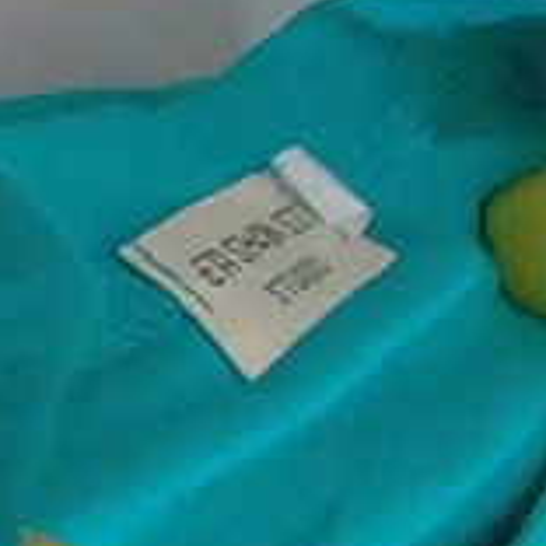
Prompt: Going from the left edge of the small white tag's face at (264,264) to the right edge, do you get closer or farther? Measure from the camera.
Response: farther

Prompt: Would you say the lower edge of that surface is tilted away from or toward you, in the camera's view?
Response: toward

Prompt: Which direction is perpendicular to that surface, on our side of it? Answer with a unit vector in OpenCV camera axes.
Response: x=0.73, y=-0.39, z=-0.57

